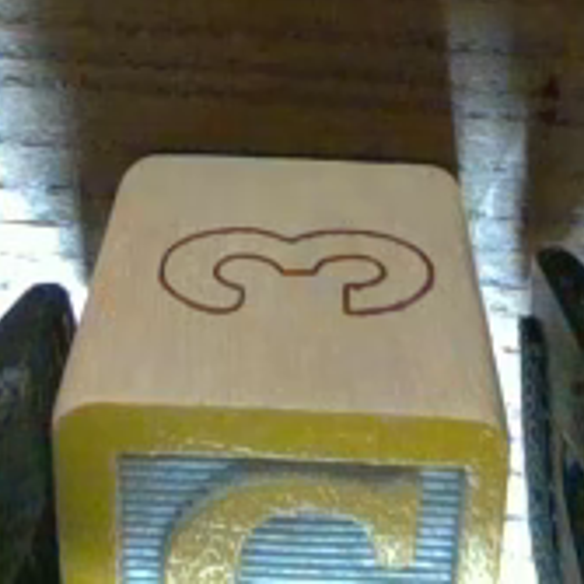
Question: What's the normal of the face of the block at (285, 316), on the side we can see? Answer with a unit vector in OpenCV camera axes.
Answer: (0.02, -0.76, -0.65)

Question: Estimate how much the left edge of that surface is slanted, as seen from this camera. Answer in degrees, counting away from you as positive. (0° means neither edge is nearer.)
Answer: -2

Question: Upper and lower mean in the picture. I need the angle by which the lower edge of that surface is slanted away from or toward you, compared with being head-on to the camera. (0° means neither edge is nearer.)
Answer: Toward by 48 deg

